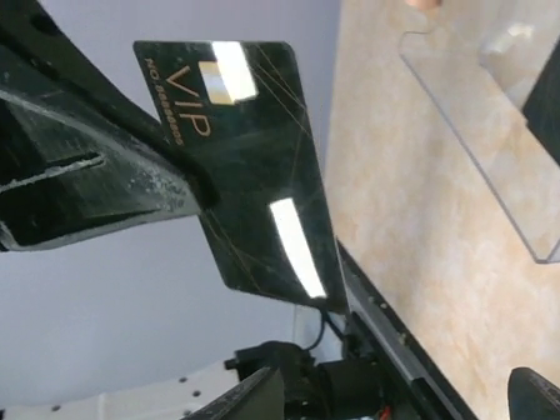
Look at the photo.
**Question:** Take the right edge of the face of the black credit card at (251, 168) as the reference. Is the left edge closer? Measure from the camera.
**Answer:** no

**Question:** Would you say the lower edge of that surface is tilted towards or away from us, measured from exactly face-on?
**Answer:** away from us

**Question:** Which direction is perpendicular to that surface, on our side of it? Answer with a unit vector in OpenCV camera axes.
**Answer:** [-0.55, 0.44, -0.71]

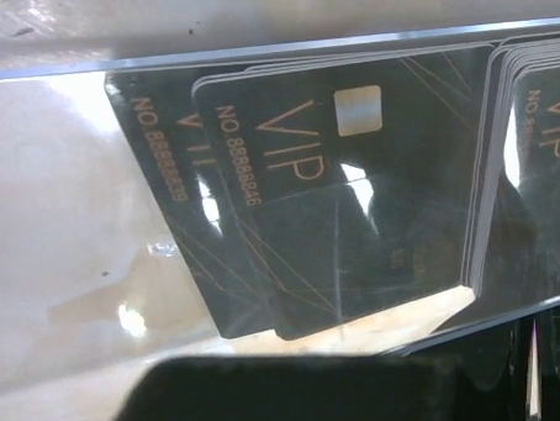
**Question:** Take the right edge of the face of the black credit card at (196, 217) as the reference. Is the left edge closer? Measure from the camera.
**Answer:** no

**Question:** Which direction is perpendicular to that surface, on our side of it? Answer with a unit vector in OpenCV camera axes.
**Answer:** [-0.29, 0.72, -0.63]

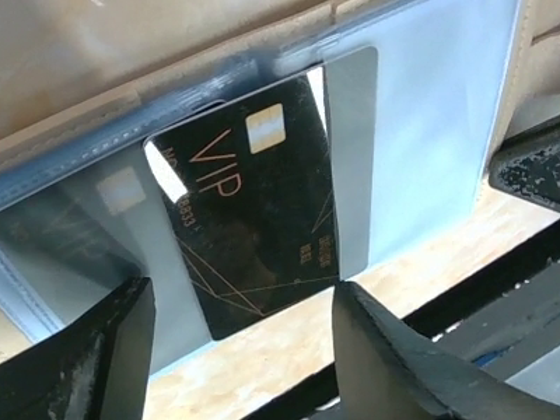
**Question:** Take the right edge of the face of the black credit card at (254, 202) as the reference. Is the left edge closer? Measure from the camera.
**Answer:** yes

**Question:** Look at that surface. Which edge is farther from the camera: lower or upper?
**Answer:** the lower edge

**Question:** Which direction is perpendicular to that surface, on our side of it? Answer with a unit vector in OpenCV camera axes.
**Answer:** [0.45, 0.64, -0.62]

